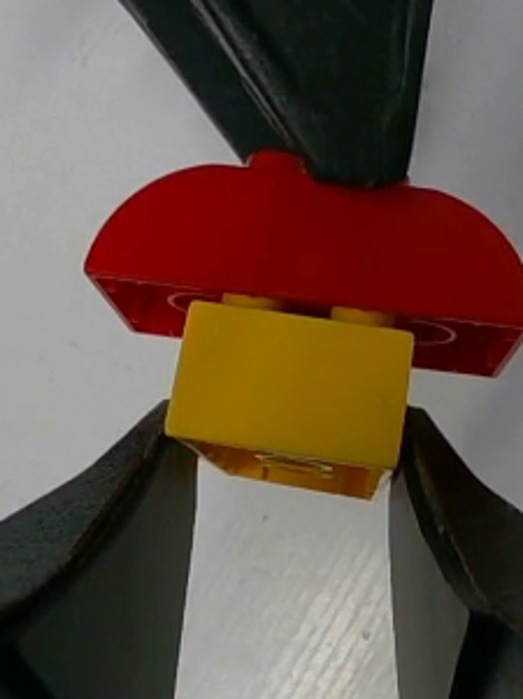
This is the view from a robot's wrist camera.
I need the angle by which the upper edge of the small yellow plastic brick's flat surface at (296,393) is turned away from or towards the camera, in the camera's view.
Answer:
6° away
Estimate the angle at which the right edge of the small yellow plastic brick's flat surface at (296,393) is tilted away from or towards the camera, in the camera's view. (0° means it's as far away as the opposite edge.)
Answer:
3° towards
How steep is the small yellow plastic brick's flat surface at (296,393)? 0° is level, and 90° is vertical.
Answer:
14°
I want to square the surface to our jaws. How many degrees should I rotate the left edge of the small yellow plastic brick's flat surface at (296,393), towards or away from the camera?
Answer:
turn it 1° towards the camera
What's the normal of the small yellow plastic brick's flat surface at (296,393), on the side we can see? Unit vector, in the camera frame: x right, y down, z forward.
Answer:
[-0.09, -0.14, -0.99]
